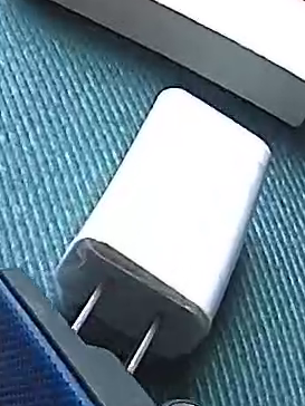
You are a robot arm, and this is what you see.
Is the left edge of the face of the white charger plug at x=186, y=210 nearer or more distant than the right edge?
Nearer
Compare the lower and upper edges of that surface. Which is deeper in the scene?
Upper
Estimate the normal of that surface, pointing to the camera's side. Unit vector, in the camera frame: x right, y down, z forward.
x=0.37, y=-0.50, z=-0.78
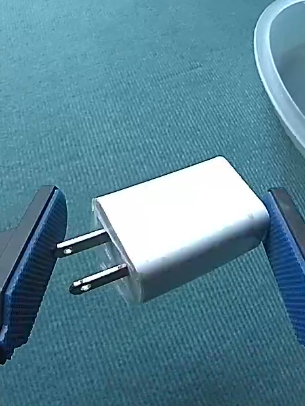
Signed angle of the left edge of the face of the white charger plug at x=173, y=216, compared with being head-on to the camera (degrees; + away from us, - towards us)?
-8
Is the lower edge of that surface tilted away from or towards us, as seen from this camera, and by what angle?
Towards by 28 degrees
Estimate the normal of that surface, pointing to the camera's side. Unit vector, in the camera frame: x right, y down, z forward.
x=0.08, y=-0.49, z=-0.87
